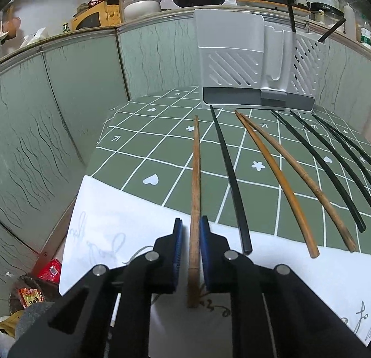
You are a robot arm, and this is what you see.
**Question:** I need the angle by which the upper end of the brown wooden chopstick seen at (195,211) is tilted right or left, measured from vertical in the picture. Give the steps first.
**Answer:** Ends: upper (197,115); lower (192,307)
Result: 1 degree right.

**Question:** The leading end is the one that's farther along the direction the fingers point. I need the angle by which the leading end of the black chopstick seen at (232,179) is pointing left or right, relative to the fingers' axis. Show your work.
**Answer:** Ends: upper (210,105); lower (248,254)
Axis, lower to upper (right, down, forward): x=0.01, y=-0.72, z=0.70
Fingers: x=0.01, y=-0.24, z=0.97
Result: 0 degrees.

